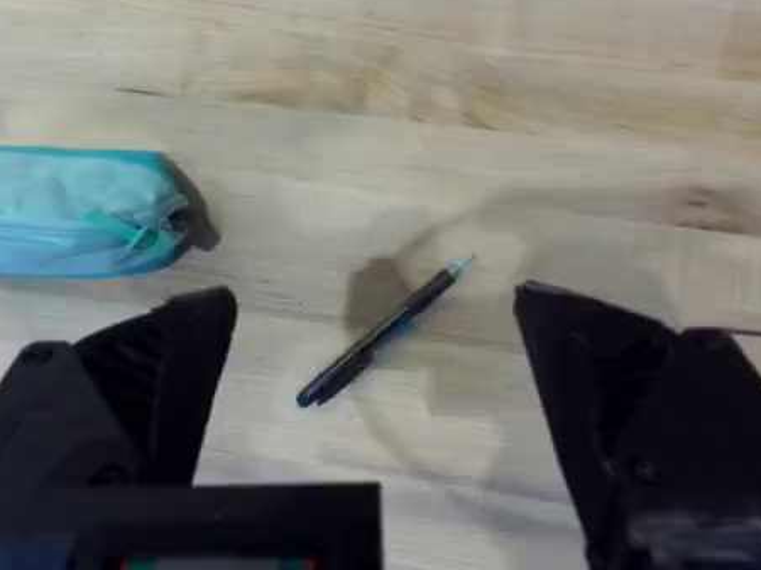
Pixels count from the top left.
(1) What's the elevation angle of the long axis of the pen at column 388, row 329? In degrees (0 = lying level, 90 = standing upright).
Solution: 0 deg
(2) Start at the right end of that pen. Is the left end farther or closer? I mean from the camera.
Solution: farther
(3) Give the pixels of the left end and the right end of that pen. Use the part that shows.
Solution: column 301, row 408 and column 473, row 253
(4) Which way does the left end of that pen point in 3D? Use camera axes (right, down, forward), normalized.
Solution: [-0.73, 0.67, 0.12]
